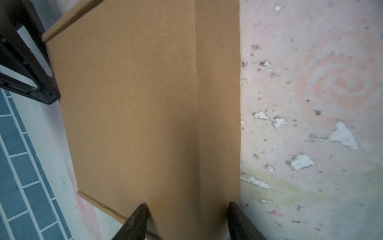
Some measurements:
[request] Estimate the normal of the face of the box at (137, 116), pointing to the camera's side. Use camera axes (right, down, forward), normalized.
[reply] x=-0.48, y=0.09, z=-0.87
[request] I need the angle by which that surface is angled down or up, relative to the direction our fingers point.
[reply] Up by 16°
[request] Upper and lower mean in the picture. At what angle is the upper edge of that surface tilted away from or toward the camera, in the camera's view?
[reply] Toward by 7°
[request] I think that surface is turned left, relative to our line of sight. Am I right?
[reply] Yes
